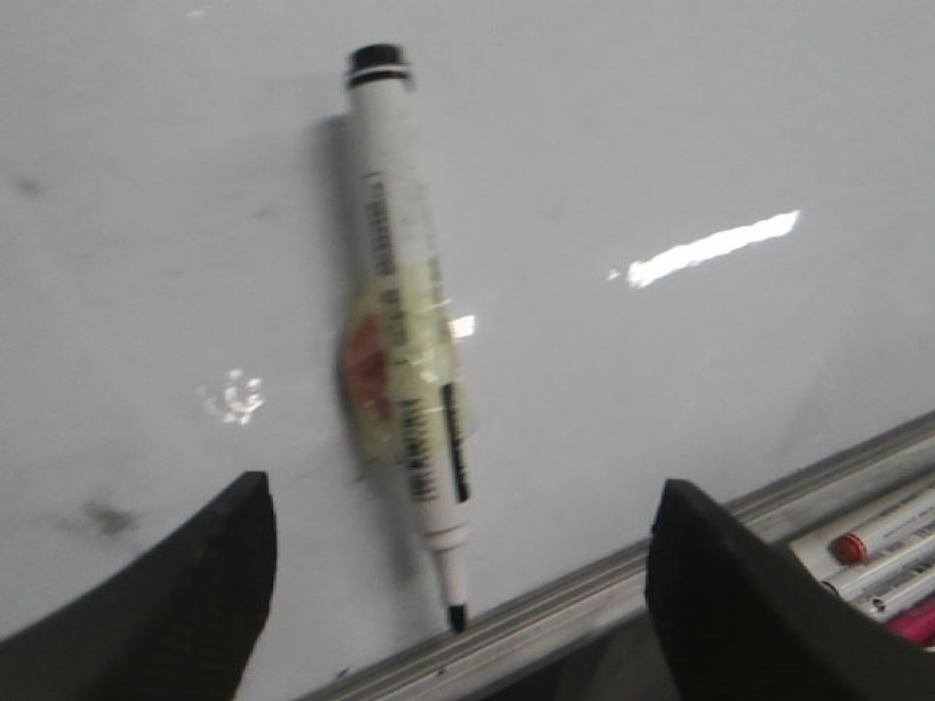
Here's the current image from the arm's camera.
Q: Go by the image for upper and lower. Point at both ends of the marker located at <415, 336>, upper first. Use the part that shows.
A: <368, 46> and <462, 630>
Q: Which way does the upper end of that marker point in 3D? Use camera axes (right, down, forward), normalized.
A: [-0.16, -0.98, -0.08]
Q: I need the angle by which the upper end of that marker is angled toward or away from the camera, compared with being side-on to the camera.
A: 3 deg toward.
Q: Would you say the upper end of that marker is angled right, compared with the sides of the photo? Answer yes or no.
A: No.
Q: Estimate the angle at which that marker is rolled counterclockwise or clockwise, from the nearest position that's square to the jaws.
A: 12 deg counterclockwise.
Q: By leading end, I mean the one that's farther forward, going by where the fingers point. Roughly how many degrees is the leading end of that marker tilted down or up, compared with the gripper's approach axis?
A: 71 deg up.
